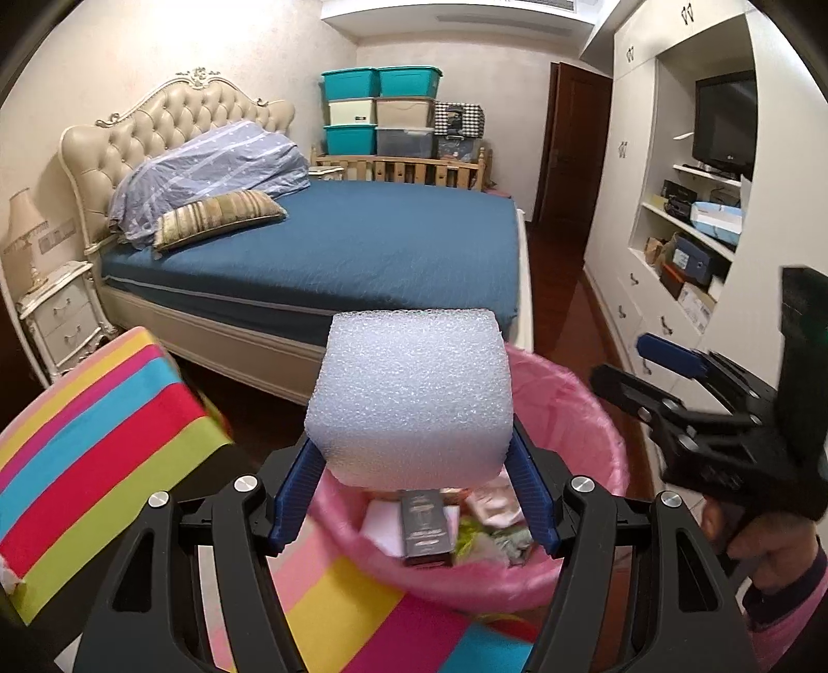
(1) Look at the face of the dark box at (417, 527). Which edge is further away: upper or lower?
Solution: The upper edge
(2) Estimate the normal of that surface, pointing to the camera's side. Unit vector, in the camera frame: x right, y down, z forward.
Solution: (-0.04, -0.87, -0.50)
